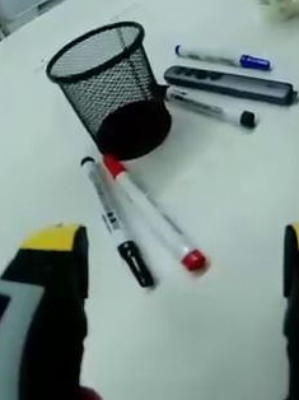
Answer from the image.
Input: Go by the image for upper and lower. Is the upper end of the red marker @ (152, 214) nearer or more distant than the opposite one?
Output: more distant
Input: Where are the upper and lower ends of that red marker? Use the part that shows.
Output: (105, 155) and (203, 269)
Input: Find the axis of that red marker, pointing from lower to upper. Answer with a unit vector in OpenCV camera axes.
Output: (-0.52, -0.61, 0.60)
